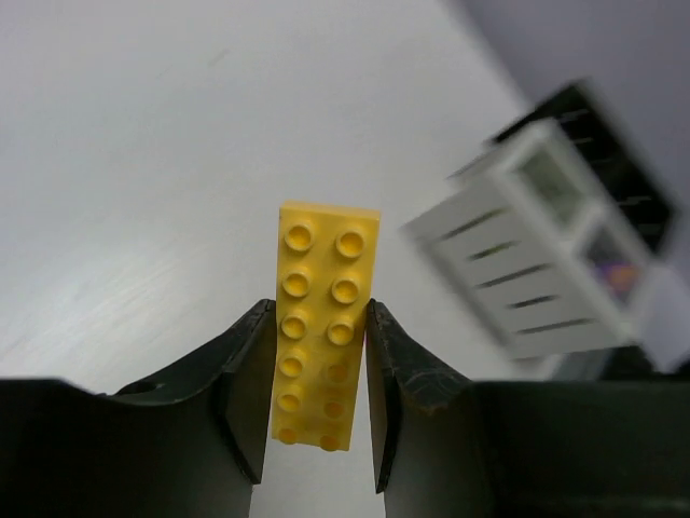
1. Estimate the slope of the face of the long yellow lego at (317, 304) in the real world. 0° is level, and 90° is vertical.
50 degrees
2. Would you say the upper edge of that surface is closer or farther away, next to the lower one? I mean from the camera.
closer
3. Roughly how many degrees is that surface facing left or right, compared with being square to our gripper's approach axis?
4 degrees left
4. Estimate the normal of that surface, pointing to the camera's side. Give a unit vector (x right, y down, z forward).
x=-0.05, y=0.33, z=-0.94
